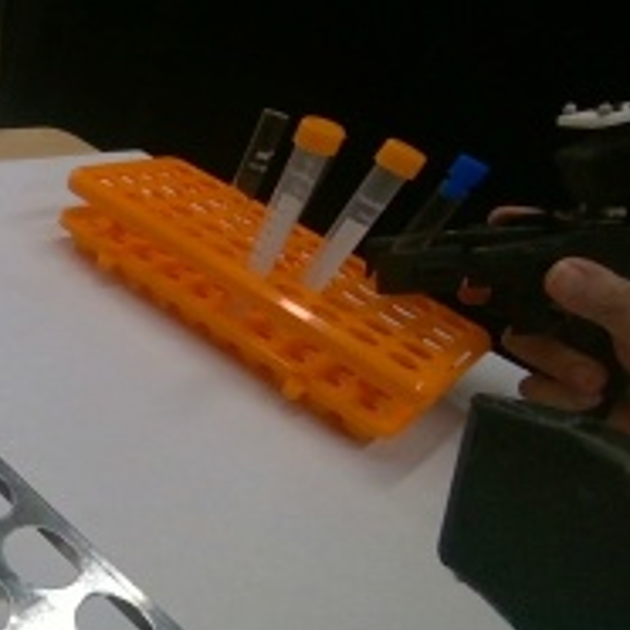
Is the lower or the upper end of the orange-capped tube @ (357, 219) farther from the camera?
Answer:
the lower end
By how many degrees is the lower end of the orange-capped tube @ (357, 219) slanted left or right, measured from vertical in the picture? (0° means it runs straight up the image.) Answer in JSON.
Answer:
{"direction": "left", "degrees": 35}
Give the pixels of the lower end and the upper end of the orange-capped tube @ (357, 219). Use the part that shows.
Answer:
(309, 286) and (408, 146)
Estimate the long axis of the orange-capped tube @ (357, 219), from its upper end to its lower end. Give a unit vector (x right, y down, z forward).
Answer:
(-0.52, 0.78, 0.35)
